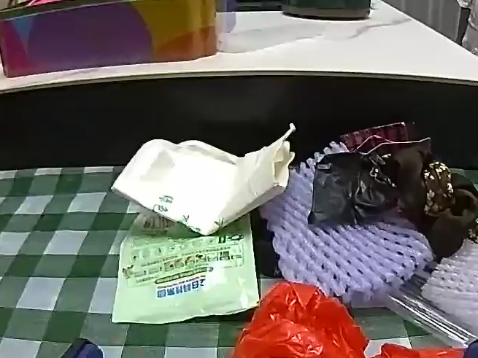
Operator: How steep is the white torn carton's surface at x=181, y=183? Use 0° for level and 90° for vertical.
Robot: 32°
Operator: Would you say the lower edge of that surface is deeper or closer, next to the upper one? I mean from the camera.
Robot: Closer
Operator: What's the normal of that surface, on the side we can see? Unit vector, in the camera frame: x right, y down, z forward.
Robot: (0.14, -0.56, -0.81)
